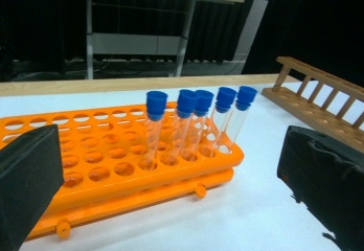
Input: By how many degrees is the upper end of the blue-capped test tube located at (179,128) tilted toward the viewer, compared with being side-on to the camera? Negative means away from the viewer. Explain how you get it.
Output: Ends: upper (189,90); lower (169,165)
Axis, lower to upper (right, down, forward): (0.20, -0.73, -0.65)
Result: 43
